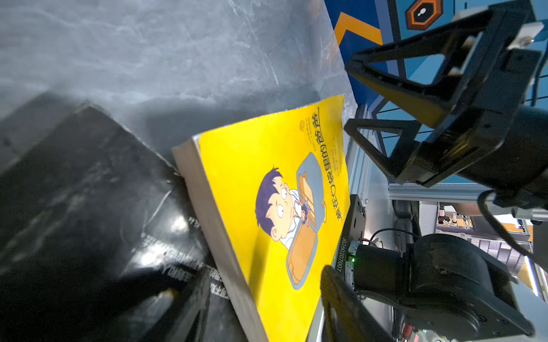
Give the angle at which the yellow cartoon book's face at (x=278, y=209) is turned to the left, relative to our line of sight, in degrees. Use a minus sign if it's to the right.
-56
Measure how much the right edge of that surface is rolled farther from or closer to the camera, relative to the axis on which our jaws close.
52° farther
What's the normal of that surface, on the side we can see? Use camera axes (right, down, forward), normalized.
(0.82, -0.07, -0.57)
